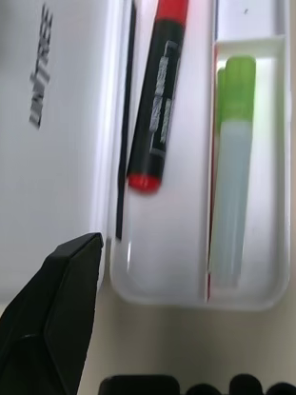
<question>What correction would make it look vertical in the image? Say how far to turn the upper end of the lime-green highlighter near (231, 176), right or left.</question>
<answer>turn it 5° left</answer>
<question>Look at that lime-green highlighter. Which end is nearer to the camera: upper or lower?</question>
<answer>the lower end</answer>
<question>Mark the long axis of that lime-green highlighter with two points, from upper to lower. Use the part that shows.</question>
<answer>(241, 56) and (222, 287)</answer>
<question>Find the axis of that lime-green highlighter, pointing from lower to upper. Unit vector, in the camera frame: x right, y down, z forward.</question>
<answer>x=0.09, y=-0.99, z=0.08</answer>
